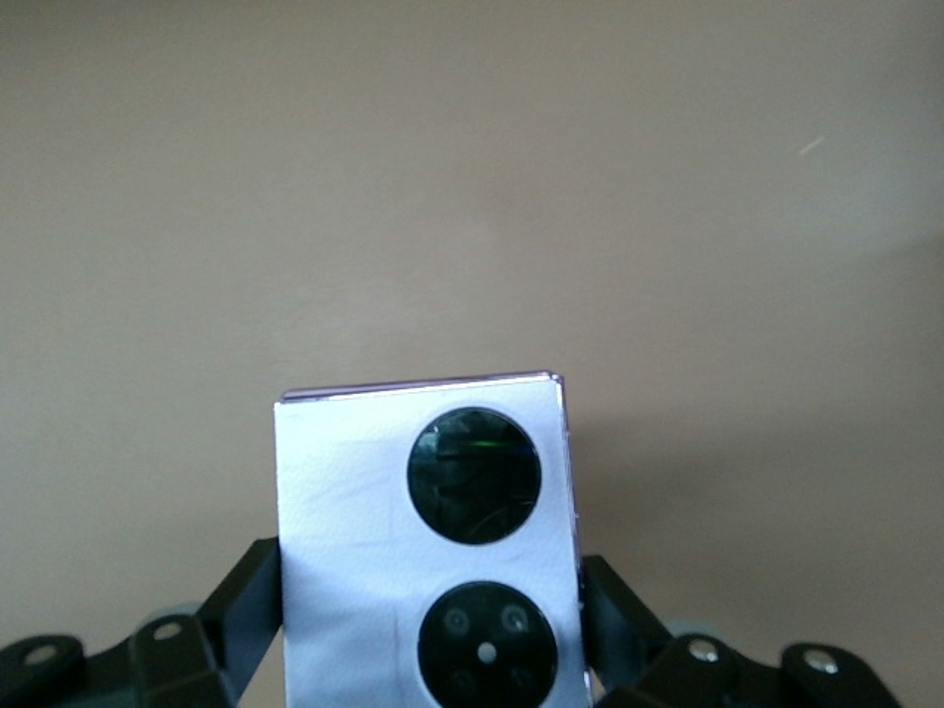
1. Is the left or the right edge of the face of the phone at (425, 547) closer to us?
the right edge
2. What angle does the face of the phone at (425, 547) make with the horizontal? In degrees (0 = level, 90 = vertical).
6°
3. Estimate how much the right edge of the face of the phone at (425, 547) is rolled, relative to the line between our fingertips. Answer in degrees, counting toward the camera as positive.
6
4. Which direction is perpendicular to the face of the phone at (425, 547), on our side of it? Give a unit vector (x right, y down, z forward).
[-0.11, -0.14, -0.98]
